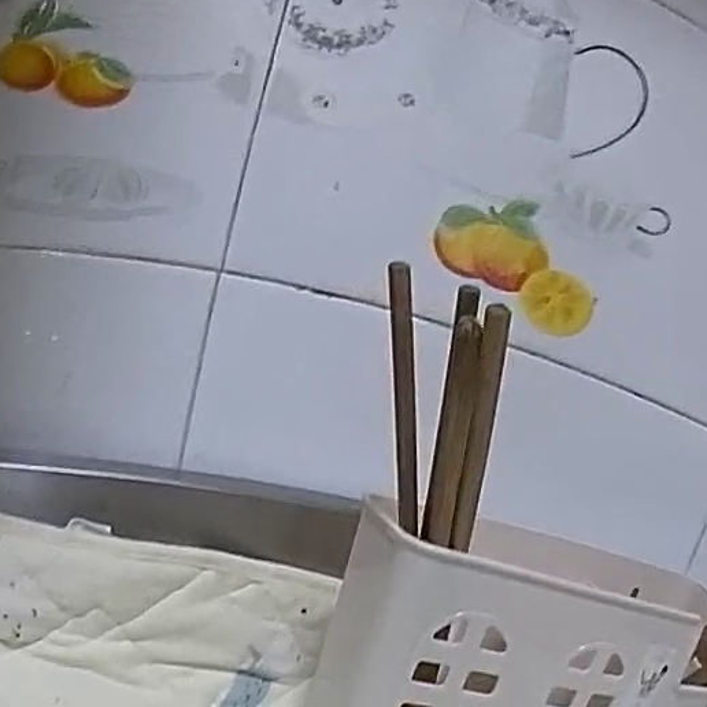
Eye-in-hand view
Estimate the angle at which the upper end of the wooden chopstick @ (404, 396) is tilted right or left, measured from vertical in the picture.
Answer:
left by 2°
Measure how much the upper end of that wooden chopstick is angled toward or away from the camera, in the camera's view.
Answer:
toward by 17°
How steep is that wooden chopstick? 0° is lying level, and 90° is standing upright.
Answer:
70°
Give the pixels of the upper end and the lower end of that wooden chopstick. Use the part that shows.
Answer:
(397, 261) and (408, 533)
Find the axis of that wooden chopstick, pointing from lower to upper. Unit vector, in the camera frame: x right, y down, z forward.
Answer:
x=-0.05, y=-0.97, z=-0.24
